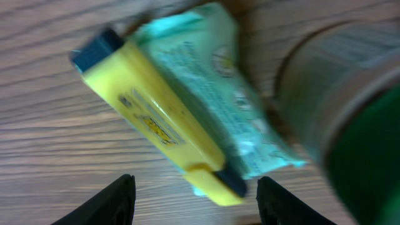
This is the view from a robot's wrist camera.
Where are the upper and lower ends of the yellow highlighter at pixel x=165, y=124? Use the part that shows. x=87, y=40 and x=240, y=203
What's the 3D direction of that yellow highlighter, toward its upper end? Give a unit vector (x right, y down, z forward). [-0.60, -0.72, -0.34]
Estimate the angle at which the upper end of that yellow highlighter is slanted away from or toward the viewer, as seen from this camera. 21 deg toward
